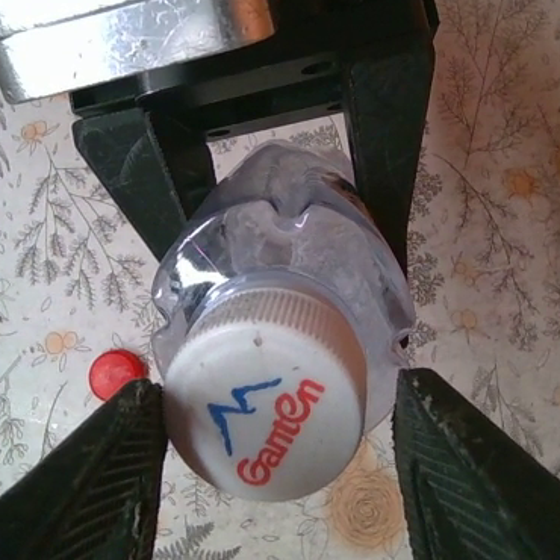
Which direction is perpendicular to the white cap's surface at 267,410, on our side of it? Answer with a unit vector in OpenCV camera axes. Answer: [-0.10, 0.41, -0.91]
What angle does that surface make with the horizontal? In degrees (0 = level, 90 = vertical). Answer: 32°
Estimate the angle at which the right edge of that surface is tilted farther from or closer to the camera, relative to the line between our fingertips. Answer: closer to the camera by 6°
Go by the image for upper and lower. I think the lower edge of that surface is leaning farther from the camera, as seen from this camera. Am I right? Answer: yes
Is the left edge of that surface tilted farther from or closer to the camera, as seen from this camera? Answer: farther from the camera
